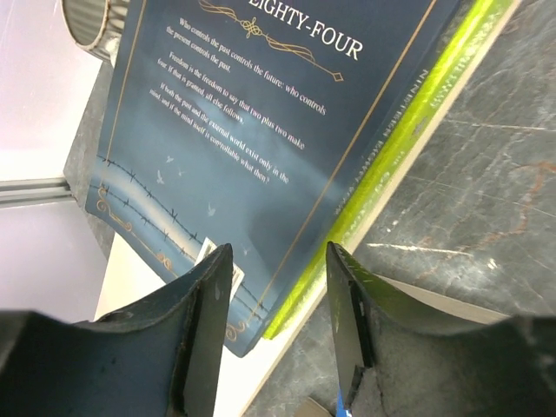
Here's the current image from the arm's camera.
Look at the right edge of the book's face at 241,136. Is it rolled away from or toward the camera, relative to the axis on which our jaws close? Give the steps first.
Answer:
Normal (right, down, forward): x=-0.53, y=0.20, z=-0.83
Line between the fingertips: x=1.00, y=-0.01, z=-0.02
Result: Toward.
